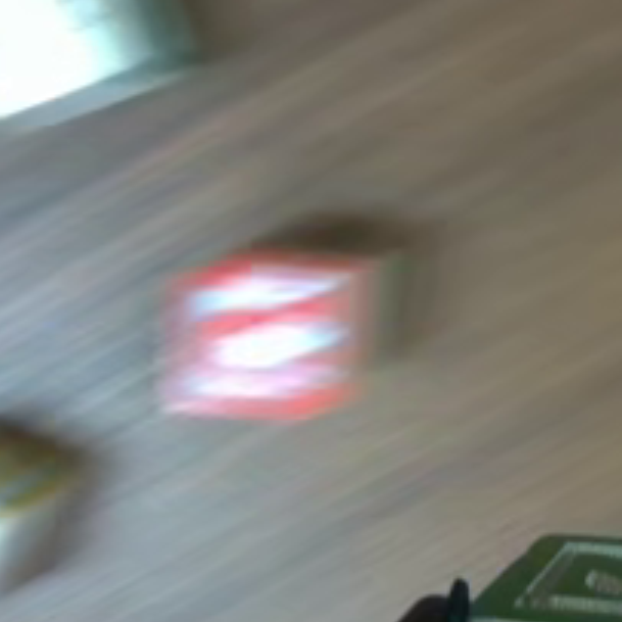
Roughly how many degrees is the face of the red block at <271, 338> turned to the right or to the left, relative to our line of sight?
18° left

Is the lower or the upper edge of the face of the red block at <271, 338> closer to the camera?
upper

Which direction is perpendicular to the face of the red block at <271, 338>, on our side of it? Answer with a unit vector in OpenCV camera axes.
(-0.27, 0.20, -0.94)

